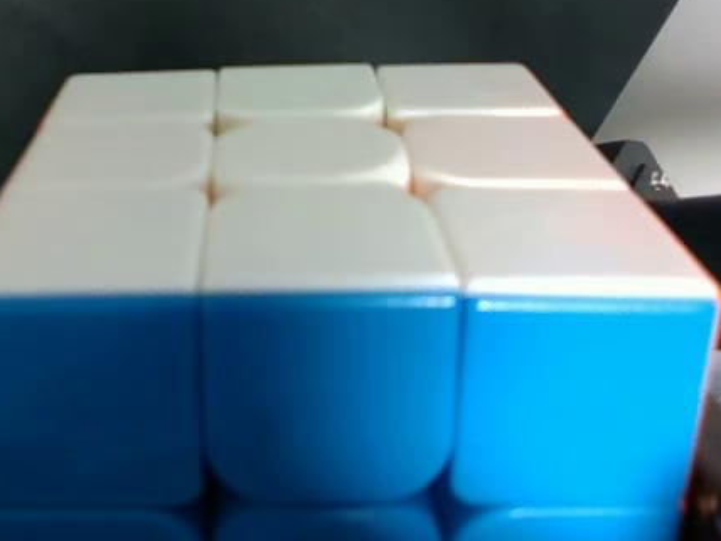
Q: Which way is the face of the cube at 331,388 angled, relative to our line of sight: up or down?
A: Down
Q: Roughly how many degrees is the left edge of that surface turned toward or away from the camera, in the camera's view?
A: 2 degrees toward the camera
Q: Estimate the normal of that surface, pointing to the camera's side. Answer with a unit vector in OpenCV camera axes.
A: x=0.06, y=0.46, z=-0.89
